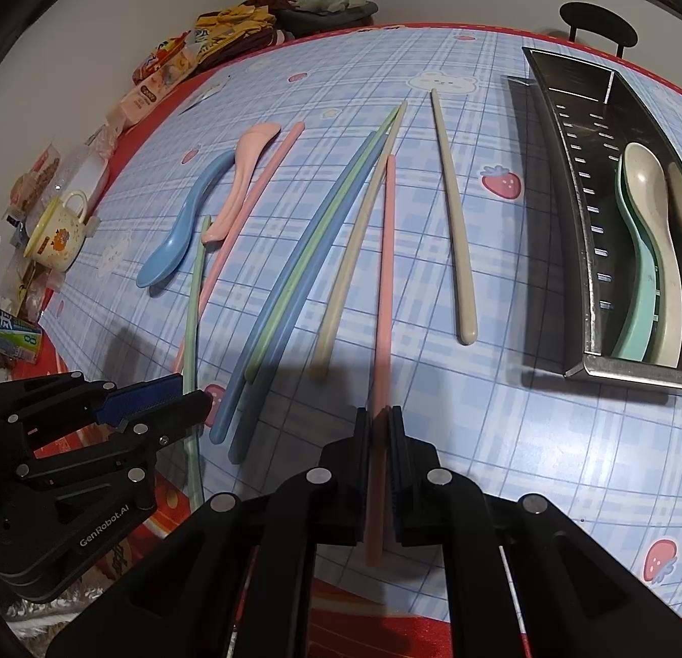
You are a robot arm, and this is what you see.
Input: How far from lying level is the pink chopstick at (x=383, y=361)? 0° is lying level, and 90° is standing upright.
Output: 1°
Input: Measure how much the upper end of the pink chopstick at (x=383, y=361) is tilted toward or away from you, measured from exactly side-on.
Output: 24° away from me
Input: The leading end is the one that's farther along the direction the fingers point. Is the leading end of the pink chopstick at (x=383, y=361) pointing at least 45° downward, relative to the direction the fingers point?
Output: no
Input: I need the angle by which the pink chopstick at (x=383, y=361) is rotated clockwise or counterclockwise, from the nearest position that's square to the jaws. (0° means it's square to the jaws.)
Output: 3° clockwise
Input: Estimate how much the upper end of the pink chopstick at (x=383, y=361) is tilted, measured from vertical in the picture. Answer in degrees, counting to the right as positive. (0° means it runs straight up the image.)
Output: 2
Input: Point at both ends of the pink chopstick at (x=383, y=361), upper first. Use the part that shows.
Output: (x=391, y=155) and (x=373, y=565)
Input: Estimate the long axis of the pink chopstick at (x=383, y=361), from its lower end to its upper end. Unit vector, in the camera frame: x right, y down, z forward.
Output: [0.09, -0.94, 0.34]
